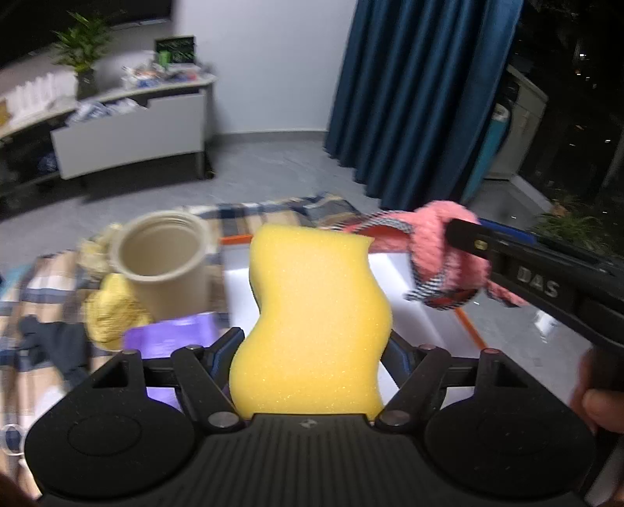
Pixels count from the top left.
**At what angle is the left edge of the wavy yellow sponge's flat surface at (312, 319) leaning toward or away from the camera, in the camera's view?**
Toward by 4 degrees

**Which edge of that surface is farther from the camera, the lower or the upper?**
Upper

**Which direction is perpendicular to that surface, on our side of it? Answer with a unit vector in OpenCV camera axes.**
(0.07, -0.60, -0.79)

